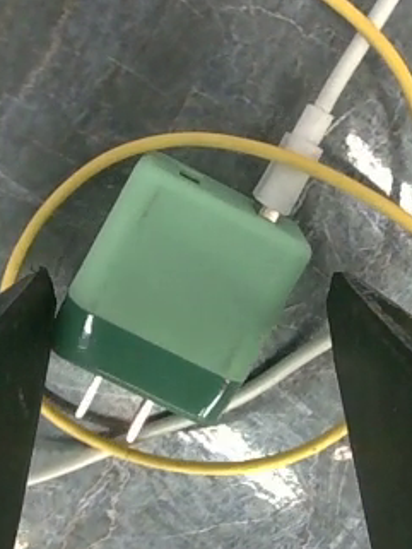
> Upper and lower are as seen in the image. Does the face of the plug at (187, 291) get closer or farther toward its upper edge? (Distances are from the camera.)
Closer
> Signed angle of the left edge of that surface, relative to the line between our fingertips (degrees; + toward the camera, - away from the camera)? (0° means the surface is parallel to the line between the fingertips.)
0
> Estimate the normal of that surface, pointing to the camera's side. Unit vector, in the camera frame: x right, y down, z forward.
(0.01, 0.31, -0.95)
